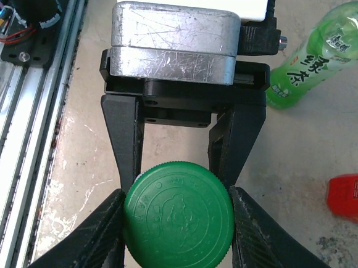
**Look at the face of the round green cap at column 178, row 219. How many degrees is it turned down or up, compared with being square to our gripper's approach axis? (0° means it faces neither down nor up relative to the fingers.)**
44° up

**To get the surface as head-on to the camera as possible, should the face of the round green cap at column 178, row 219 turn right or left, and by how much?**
0°

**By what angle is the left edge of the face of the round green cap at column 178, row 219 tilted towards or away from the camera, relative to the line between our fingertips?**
1° towards

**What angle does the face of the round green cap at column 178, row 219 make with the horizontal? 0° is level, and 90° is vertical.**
11°

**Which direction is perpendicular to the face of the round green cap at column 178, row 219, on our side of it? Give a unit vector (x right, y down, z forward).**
x=0.00, y=-0.22, z=-0.98

